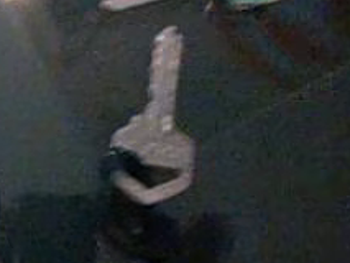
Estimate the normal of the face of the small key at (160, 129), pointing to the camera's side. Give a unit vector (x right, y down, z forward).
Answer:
x=0.26, y=-0.12, z=-0.96
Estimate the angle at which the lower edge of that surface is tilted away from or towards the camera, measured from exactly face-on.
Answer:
7 degrees towards
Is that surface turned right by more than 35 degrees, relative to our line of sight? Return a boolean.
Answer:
false
